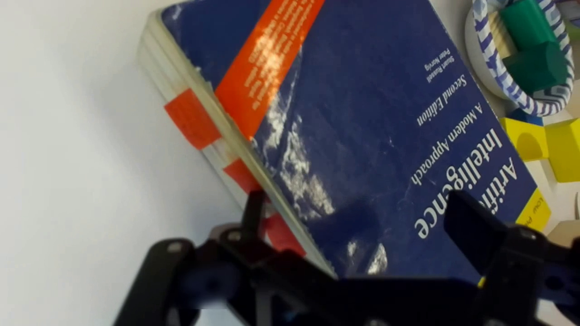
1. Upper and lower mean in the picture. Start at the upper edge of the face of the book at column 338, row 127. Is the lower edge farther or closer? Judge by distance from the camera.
closer
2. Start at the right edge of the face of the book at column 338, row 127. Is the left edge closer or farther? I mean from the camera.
closer
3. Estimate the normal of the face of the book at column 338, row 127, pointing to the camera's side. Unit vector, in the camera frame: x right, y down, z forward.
[0.47, -0.13, -0.87]
